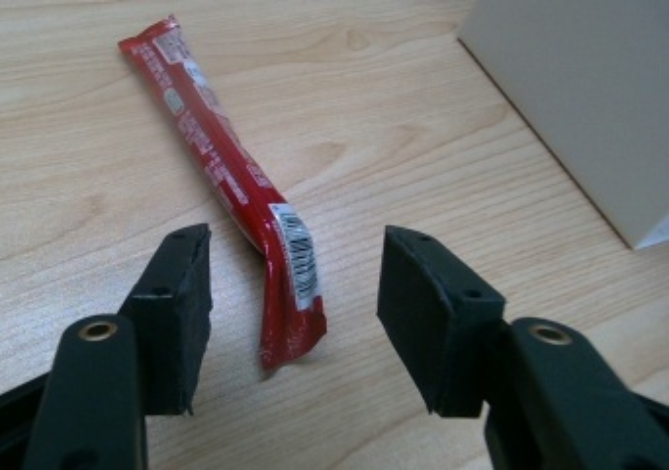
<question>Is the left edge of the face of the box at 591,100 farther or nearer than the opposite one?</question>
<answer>Farther</answer>
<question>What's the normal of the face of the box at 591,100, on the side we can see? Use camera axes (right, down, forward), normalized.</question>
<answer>x=-0.89, y=0.24, z=-0.39</answer>
